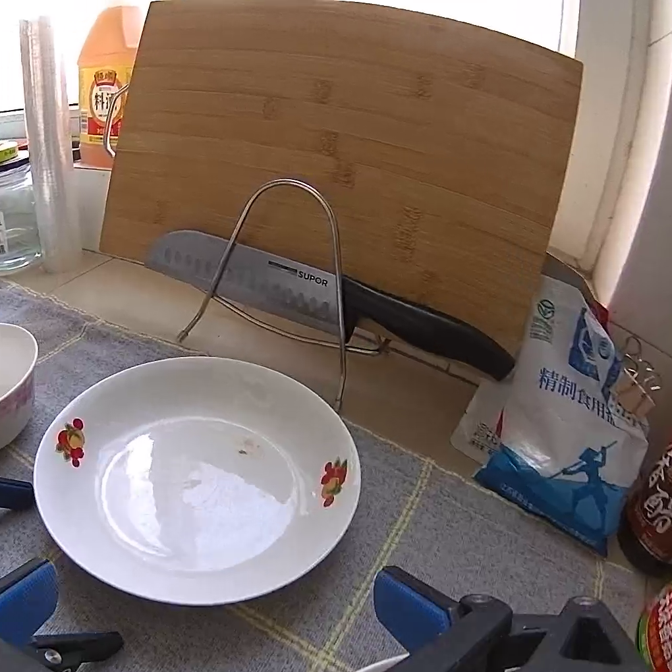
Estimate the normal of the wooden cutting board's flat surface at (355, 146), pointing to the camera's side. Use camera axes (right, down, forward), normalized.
(-0.25, 0.14, -0.96)
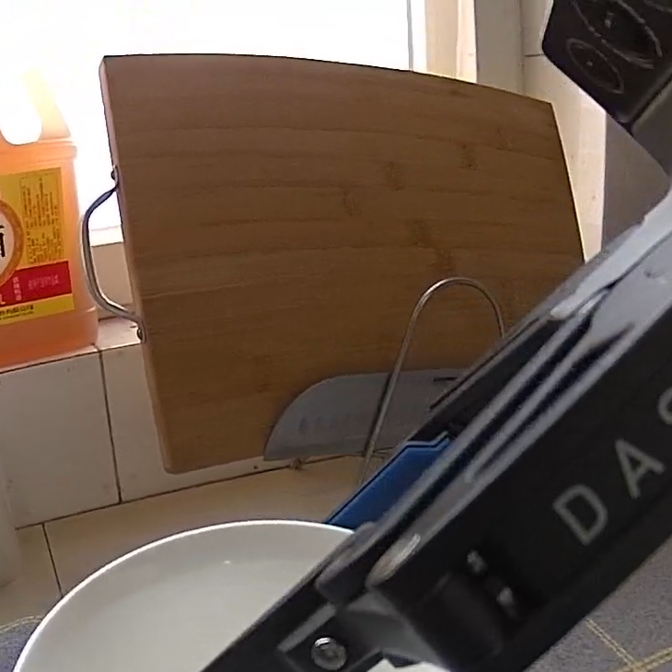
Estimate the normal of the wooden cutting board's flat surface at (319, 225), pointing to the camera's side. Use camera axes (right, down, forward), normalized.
(0.52, -0.11, -0.85)
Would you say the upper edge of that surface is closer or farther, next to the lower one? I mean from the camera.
farther
